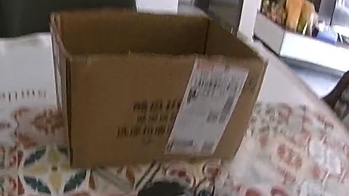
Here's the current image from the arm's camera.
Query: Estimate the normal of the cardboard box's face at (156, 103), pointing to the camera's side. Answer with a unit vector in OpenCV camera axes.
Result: [0.34, 0.55, -0.76]
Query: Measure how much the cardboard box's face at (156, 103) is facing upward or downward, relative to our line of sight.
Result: 36° down.
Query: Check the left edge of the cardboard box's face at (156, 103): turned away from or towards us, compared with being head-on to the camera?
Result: Towards.
